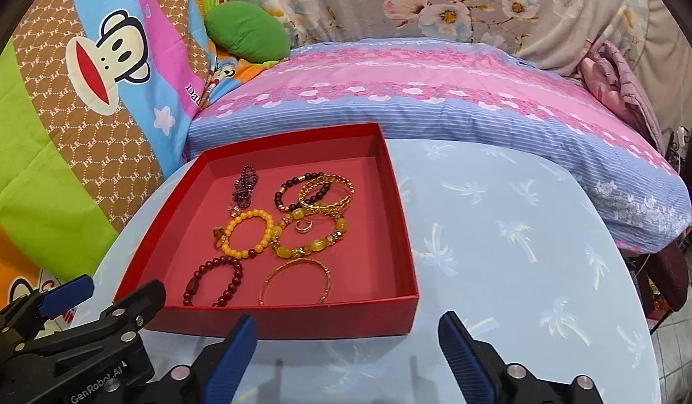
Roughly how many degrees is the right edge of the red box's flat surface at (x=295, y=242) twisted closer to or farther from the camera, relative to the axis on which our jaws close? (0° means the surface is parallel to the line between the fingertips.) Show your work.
Normal (right, down, forward): [-0.11, -0.77, -0.63]
Line between the fingertips: [1.00, 0.00, 0.00]
Result: 6 degrees closer to the camera
